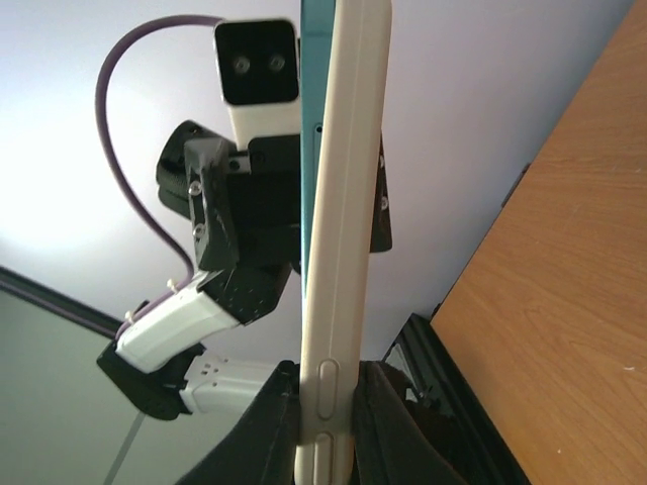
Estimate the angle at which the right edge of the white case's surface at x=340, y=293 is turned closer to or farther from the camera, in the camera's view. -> farther from the camera by 8 degrees
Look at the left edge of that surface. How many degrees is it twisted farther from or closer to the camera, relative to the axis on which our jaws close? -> closer to the camera by 6 degrees
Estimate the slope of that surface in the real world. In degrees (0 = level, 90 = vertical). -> 89 degrees
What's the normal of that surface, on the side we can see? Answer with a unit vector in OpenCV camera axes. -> (0.09, 0.03, -1.00)
